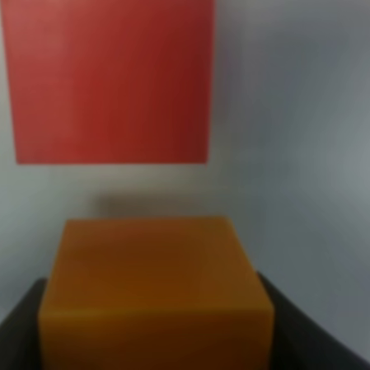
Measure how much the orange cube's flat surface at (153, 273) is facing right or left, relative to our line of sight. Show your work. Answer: Normal (right, down, forward): [0.06, -0.91, -0.42]
Result: 3° right.
